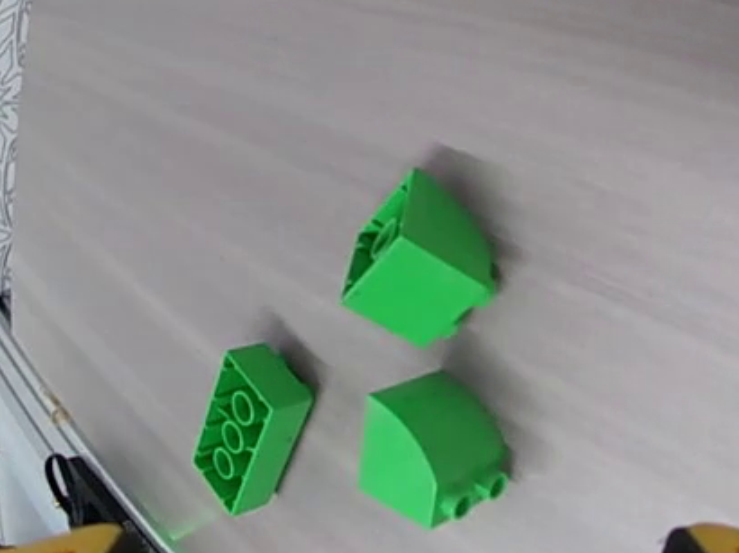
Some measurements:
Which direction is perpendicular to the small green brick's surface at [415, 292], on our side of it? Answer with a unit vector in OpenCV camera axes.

[-0.14, 0.69, -0.71]

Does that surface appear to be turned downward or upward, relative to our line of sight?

down

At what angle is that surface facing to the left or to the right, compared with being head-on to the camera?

left by 7 degrees

